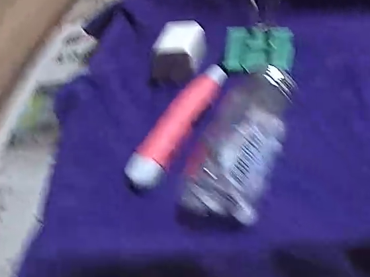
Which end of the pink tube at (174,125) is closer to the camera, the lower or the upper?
lower
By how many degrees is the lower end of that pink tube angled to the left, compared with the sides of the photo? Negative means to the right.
36
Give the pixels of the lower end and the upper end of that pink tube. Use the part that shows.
(133,185) and (219,68)
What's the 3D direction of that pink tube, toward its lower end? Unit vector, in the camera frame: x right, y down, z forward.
[-0.52, 0.71, -0.48]
